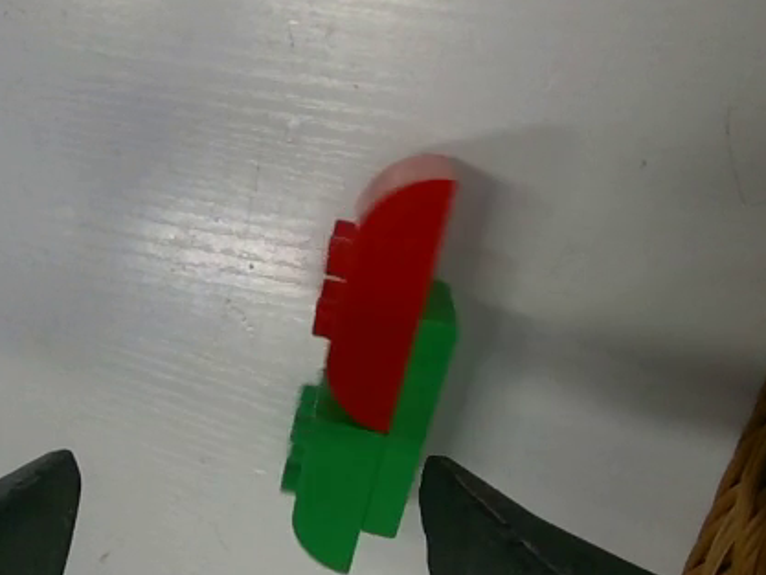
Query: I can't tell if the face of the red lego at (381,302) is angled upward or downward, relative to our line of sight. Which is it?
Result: downward
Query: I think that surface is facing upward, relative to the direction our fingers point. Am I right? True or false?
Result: true
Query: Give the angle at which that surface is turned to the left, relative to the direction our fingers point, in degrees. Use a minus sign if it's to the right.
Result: 18
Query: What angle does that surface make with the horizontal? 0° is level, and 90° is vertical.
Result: 4°
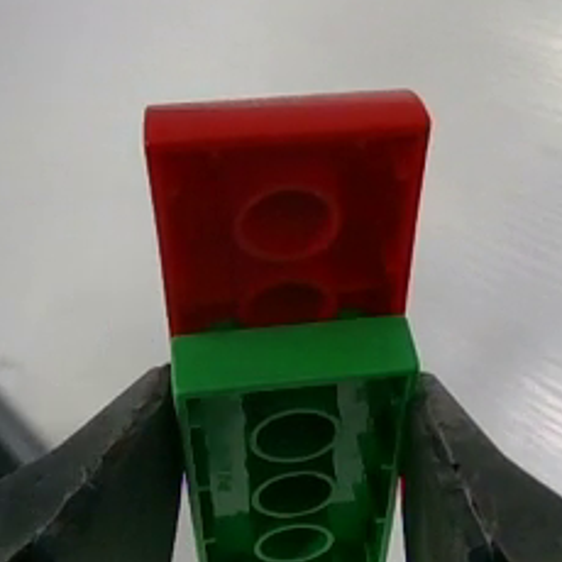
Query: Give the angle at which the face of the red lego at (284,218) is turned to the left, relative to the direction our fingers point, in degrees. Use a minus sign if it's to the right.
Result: -11
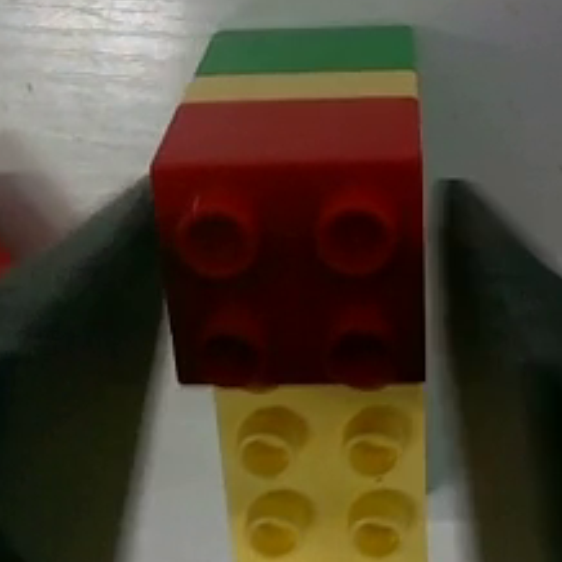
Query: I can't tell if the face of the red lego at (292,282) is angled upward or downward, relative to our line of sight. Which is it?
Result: downward
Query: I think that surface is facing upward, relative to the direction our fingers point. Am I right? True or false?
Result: true
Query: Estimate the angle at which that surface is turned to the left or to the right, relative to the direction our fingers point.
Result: 3° to the left
